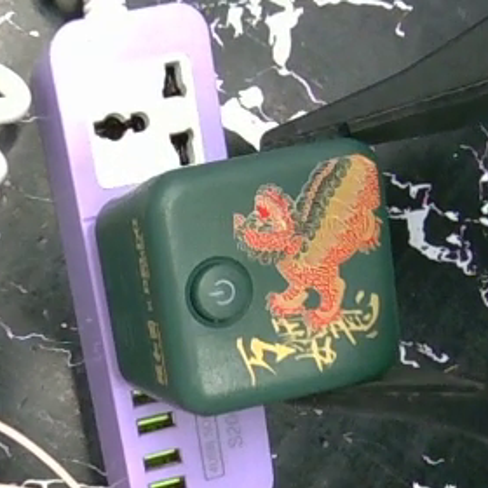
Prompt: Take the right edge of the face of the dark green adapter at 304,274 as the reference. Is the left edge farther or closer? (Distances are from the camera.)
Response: closer

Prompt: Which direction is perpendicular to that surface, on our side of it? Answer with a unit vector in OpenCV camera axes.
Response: (0.38, -0.05, -0.92)

